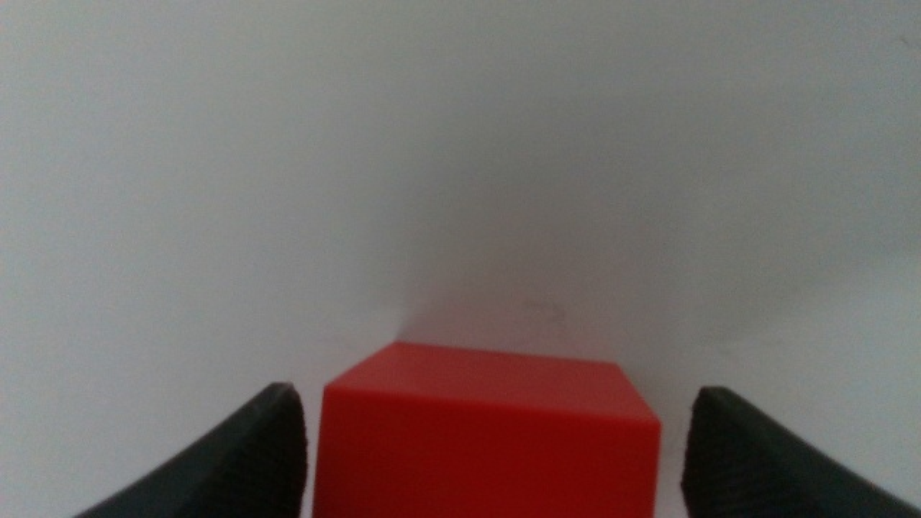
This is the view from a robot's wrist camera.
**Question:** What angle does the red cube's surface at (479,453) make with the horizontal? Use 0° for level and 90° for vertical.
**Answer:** 1°

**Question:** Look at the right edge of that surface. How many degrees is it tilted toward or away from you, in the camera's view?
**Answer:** 2° toward

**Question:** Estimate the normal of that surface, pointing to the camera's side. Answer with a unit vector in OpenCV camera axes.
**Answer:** x=-0.07, y=-0.03, z=-1.00

